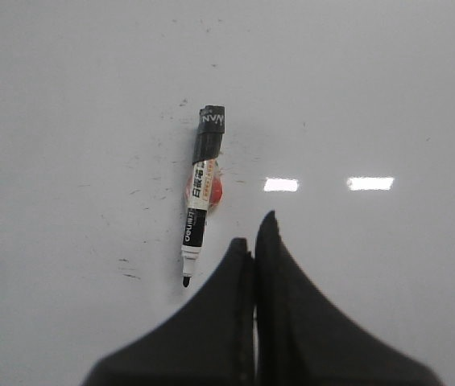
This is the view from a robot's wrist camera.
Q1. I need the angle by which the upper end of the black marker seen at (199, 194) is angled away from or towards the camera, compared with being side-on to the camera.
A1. towards by 1°

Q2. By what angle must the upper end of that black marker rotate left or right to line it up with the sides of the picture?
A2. turn it left by 9°

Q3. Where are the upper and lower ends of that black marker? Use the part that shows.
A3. (213, 104) and (185, 286)

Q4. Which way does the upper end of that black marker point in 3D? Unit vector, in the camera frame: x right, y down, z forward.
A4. x=0.15, y=-0.99, z=0.00

